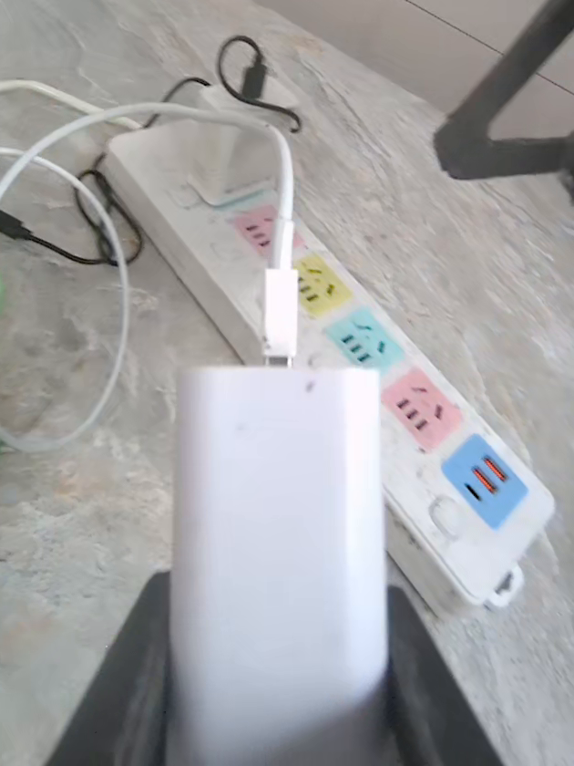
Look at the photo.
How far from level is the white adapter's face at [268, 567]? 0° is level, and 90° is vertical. 36 deg
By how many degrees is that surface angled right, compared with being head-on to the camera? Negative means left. 1
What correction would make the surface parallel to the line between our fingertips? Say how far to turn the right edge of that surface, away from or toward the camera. 0 deg
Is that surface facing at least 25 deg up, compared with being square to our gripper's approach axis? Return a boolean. True
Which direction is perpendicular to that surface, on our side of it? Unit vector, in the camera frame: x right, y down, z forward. [0.04, -0.01, -1.00]
